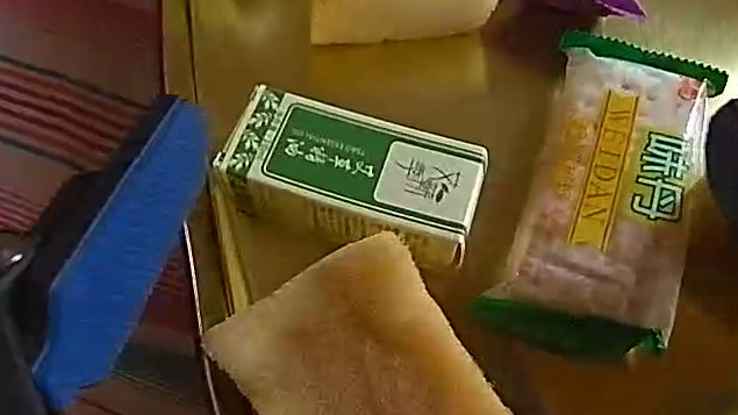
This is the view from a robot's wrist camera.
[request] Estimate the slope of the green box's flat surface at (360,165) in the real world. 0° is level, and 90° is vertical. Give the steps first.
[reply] Normal (right, down, forward): [0.00, -0.39, -0.92]
Up: [0.04, -0.34, -0.94]
Result: 3 degrees.
